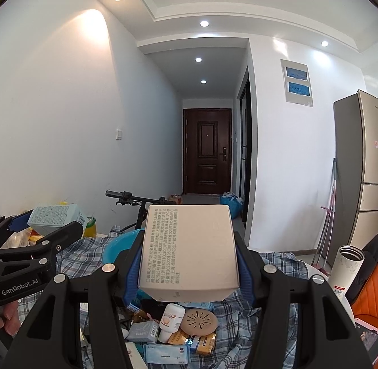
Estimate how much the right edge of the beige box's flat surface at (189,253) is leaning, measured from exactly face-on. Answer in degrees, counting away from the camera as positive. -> -1
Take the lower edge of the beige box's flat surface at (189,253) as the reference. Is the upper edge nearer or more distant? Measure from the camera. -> More distant
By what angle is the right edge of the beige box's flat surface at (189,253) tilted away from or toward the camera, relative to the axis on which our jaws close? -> 1 deg toward the camera
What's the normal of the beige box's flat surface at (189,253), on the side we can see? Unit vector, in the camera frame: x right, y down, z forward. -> (-0.01, -0.68, -0.73)
